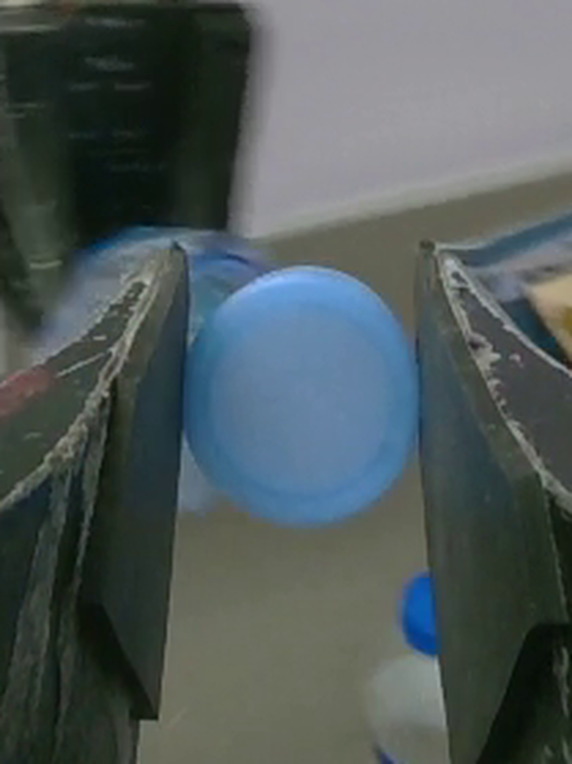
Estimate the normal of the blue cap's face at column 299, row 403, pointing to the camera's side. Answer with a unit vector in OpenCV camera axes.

[0.06, 0.20, -0.98]

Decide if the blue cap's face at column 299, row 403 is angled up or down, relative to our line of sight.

Down.

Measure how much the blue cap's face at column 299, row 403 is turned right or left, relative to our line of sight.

4 deg right.

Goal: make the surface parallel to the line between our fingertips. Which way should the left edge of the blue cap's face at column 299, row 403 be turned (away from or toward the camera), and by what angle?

Turn it 5 deg away from the camera.

